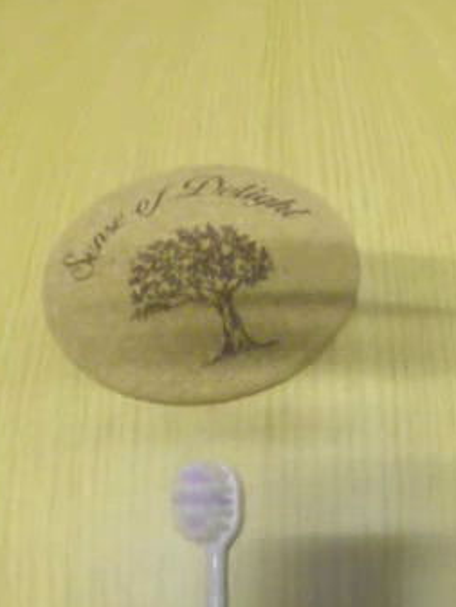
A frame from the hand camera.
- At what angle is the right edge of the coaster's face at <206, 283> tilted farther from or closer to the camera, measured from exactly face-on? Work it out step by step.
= Normal (right, down, forward): (-0.07, -0.50, -0.86)
Result: closer to the camera by 7 degrees
